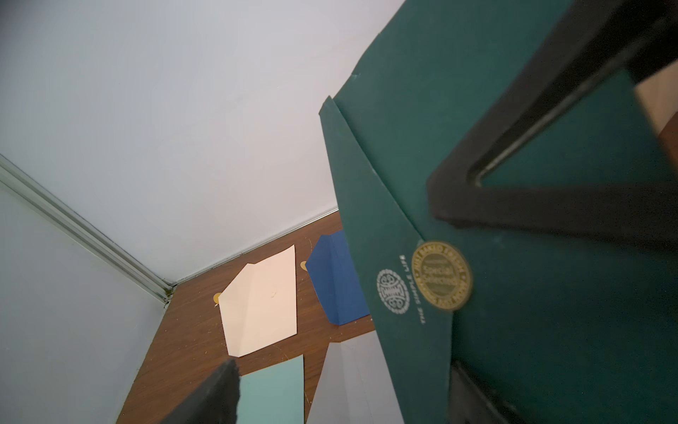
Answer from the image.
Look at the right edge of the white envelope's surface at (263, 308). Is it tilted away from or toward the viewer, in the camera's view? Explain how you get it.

Normal (right, down, forward): (-0.32, -0.77, -0.54)
Result: toward

